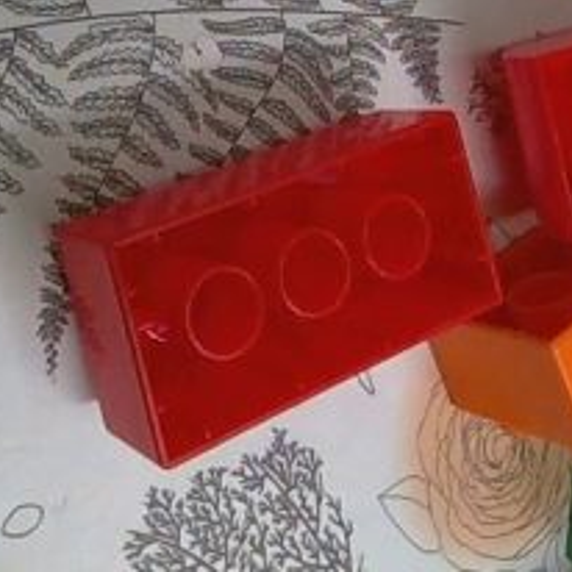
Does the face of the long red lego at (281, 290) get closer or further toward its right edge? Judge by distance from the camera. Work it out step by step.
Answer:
Normal (right, down, forward): [0.52, 0.07, -0.85]
Result: Further.
